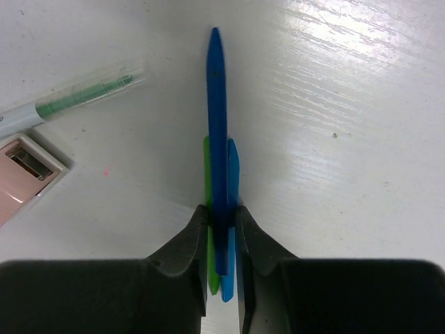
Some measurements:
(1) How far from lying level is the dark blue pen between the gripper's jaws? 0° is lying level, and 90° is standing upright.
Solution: 6 degrees.
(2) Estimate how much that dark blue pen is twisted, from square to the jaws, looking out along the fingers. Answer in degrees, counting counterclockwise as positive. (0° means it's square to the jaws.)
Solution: 0
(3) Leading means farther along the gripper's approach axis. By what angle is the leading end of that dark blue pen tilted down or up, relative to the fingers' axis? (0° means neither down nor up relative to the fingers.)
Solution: 67 degrees up.
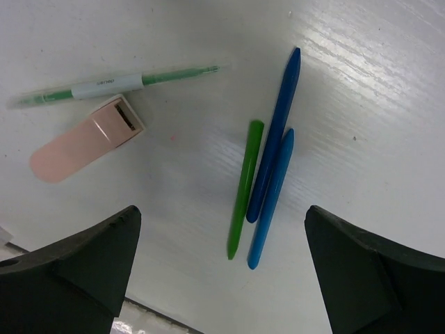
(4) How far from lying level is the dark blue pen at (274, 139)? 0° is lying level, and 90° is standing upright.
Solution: 0 degrees.
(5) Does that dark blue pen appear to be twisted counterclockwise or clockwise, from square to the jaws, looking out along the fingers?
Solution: Clockwise.
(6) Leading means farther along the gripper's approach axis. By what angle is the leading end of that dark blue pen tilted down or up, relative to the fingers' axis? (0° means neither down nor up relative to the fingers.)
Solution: 70 degrees up.
